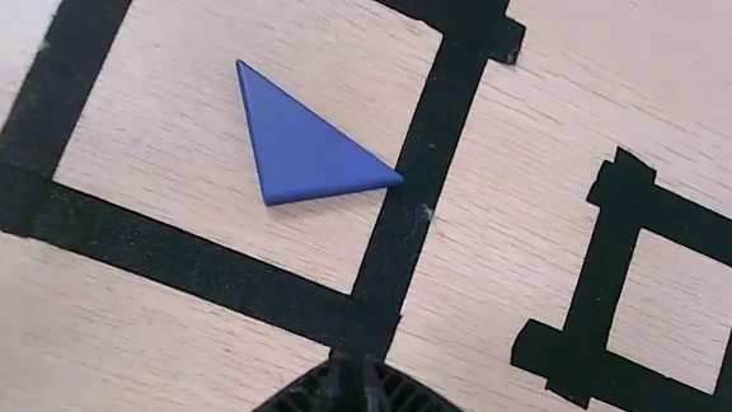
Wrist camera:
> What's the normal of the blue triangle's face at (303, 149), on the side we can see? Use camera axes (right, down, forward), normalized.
(0.14, -0.22, -0.96)
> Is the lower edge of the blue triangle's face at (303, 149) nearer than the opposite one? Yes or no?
Yes.
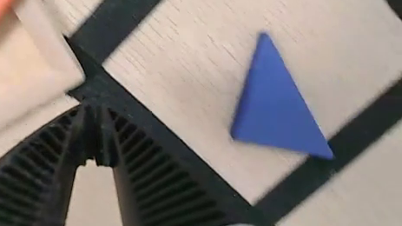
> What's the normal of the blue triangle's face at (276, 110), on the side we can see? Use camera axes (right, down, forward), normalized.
(0.21, 0.40, -0.89)
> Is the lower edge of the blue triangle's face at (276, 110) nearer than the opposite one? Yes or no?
No.
